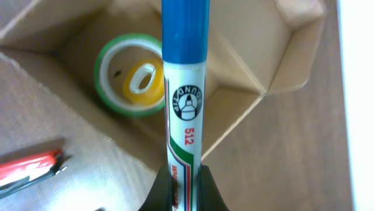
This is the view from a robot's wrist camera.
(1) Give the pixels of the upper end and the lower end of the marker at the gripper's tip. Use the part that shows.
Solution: x=184, y=0 and x=185, y=210
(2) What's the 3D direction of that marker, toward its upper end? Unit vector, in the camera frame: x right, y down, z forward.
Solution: x=0.00, y=-0.94, z=-0.34
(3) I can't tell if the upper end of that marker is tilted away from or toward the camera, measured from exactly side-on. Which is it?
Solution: Toward the camera.
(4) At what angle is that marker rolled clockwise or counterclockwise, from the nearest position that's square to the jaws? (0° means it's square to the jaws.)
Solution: 1° counterclockwise.
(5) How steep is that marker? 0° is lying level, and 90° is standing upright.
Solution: 9°.
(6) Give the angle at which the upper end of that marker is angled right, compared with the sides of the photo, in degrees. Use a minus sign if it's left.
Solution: 0
